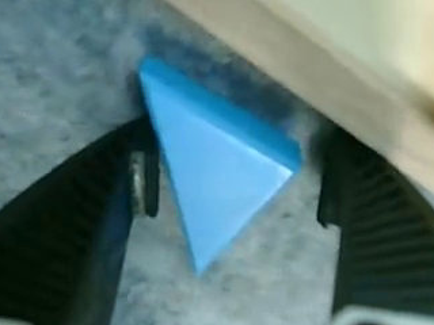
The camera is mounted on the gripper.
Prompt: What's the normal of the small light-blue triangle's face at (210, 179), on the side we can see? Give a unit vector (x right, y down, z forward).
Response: (-0.03, 0.58, -0.81)

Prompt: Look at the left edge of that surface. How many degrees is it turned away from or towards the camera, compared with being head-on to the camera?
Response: Away by 3°

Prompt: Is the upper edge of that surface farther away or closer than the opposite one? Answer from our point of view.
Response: Closer

